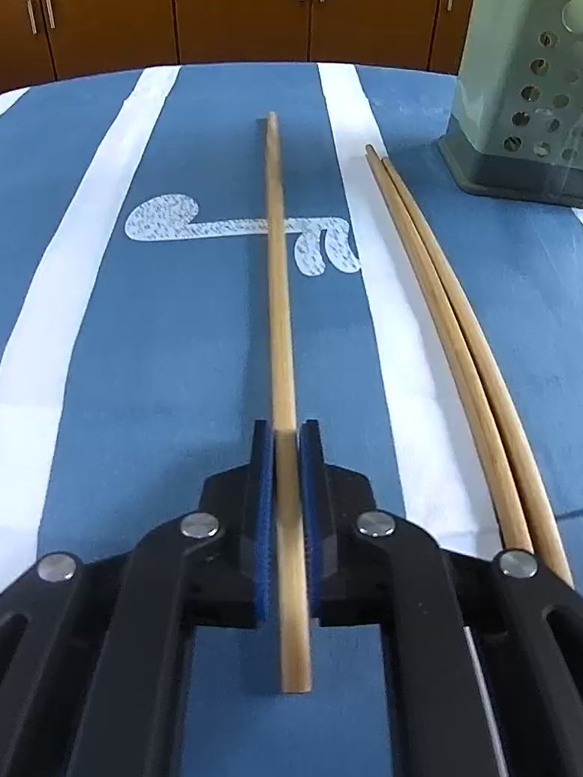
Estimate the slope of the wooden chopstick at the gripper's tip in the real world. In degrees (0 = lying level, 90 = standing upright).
1 deg

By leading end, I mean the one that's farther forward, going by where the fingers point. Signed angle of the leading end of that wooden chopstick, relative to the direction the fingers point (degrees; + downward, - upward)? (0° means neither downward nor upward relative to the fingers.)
-36

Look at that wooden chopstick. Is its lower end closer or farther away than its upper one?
closer

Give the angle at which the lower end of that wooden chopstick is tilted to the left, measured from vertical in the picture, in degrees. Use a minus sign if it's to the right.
-3

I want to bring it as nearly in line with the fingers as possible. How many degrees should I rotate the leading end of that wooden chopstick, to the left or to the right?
turn it right by 3 deg

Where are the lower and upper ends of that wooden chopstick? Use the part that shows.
(298, 692) and (270, 112)

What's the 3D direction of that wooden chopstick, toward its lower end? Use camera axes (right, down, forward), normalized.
(0.05, 0.86, -0.52)

